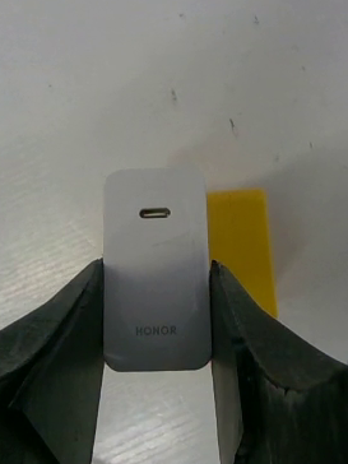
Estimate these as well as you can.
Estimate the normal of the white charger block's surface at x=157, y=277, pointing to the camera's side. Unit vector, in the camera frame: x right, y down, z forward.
(0.01, -0.16, -0.99)

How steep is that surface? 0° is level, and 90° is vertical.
9 degrees

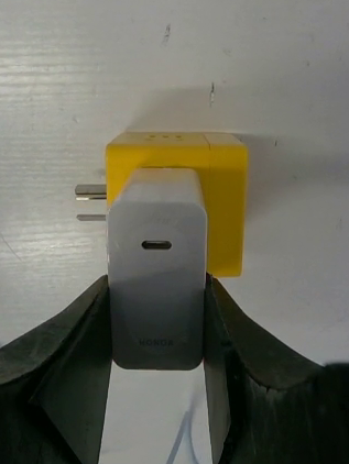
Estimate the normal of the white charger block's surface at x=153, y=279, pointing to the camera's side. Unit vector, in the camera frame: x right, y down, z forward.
(0.00, 0.19, -0.98)

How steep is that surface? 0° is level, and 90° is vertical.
8 degrees

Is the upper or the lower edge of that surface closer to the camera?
the upper edge

